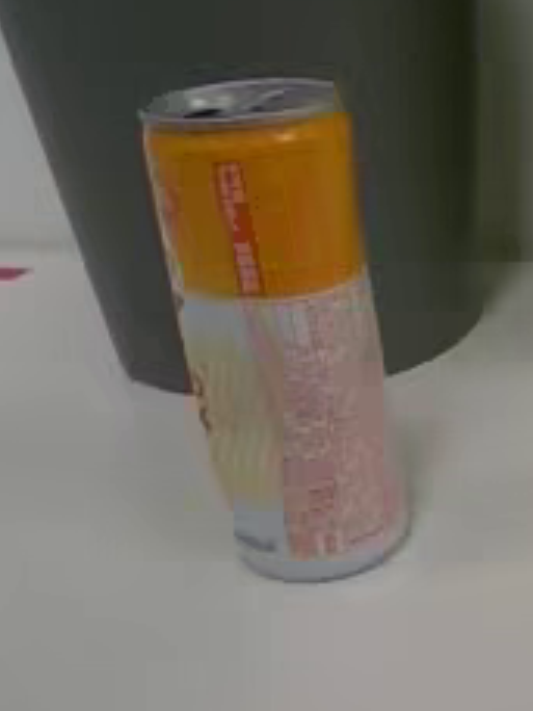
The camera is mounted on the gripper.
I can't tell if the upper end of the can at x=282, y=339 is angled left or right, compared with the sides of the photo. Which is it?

left

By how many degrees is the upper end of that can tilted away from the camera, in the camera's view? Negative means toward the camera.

-22

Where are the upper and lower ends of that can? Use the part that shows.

x=238, y=80 and x=324, y=579

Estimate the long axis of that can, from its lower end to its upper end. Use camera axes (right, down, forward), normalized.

[-0.14, -0.92, -0.37]

